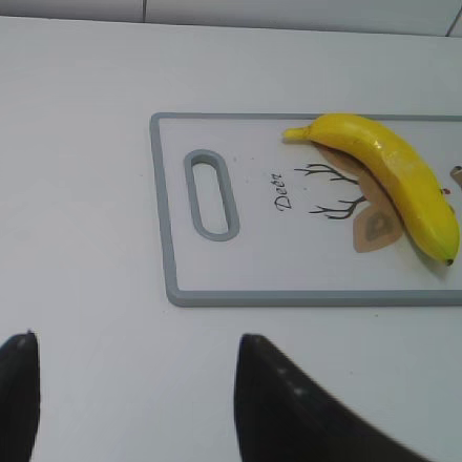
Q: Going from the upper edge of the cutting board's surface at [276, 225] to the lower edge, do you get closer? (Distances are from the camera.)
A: Yes
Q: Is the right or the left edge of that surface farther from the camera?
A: Right
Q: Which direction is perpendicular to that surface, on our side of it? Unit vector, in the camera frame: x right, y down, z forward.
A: (0.19, -0.63, -0.75)
